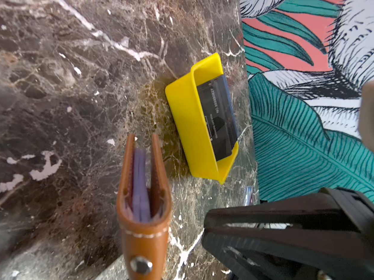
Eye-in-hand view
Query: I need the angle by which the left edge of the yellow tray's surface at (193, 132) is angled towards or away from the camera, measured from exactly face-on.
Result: 36° away from the camera
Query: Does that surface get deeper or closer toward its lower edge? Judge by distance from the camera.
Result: deeper
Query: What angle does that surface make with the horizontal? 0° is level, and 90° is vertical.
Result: 78°
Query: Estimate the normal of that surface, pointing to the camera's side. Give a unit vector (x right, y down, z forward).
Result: (-0.56, 0.43, -0.70)
